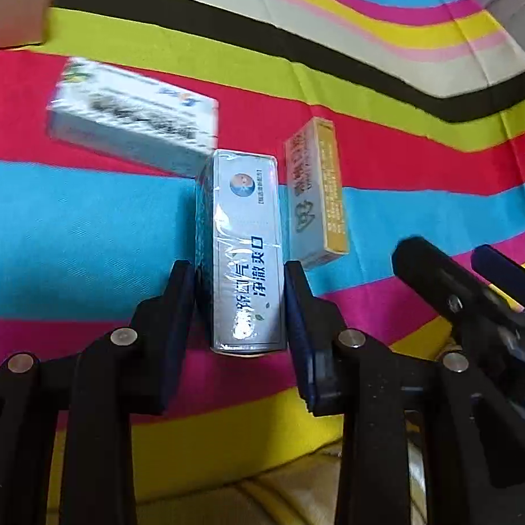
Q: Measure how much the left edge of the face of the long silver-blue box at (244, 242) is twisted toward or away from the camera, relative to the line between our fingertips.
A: 12 deg toward
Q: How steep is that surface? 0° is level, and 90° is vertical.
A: 16 deg
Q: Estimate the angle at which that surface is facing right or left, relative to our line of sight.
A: 15 deg right
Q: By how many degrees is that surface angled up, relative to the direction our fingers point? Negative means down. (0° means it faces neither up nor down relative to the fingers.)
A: 42
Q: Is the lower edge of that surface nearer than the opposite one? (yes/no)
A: yes
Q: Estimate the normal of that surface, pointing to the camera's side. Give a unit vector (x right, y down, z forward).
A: [0.29, -0.22, -0.93]
